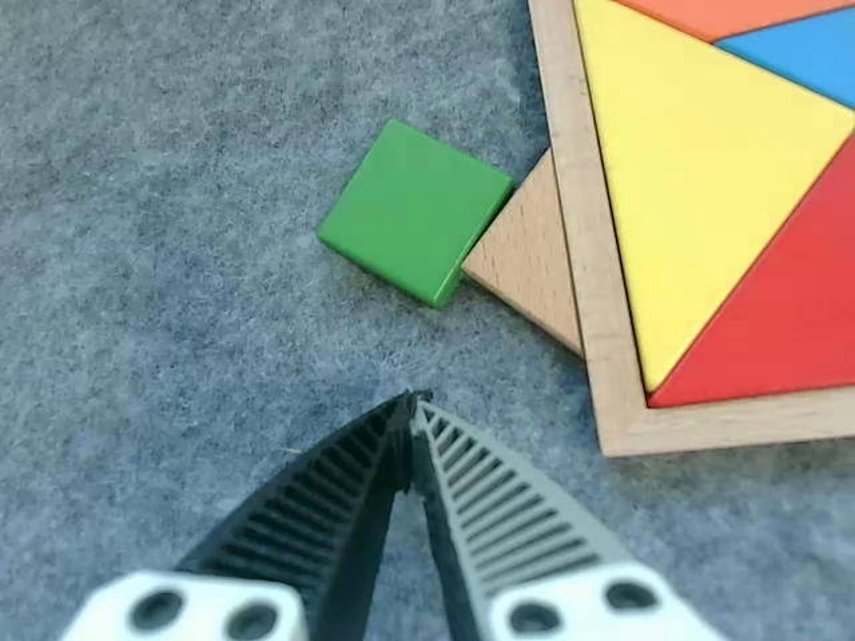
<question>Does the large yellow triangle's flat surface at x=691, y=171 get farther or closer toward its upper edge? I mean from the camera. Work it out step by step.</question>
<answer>Normal (right, down, forward): x=-0.30, y=-0.17, z=-0.94
Result: Farther</answer>
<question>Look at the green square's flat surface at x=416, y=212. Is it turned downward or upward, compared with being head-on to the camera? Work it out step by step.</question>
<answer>Normal (right, down, forward): x=-0.23, y=-0.16, z=-0.96
Result: Upward</answer>
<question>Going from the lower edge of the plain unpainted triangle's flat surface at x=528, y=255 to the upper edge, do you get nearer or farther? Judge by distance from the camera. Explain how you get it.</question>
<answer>Normal (right, down, forward): x=-0.22, y=-0.16, z=-0.96
Result: Farther</answer>
